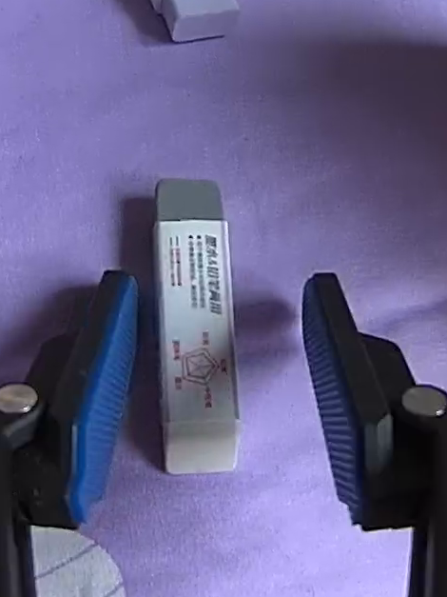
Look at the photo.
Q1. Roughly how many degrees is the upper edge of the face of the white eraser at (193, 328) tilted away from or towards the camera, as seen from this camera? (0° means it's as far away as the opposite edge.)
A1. 9° away

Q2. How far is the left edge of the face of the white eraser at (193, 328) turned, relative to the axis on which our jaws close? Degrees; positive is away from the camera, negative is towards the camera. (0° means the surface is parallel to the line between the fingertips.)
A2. -8

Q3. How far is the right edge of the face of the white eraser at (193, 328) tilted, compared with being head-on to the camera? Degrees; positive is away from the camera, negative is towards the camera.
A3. 6

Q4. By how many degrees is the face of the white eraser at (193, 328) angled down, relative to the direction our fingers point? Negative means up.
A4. -43

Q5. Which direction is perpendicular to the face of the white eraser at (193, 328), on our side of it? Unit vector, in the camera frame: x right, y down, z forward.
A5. x=0.14, y=-0.20, z=-0.97

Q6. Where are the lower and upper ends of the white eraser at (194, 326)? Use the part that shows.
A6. (204, 473) and (186, 178)

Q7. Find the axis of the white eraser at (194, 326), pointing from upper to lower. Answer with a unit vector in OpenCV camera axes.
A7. x=0.07, y=0.98, z=-0.19

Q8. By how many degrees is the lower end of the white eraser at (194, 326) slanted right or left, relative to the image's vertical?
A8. 3° right

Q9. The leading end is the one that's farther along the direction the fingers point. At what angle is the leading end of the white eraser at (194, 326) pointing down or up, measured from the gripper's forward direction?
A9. 48° up

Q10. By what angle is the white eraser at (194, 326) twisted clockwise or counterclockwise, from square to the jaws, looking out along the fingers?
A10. 5° counterclockwise

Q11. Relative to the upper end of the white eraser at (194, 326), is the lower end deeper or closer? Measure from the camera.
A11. Closer

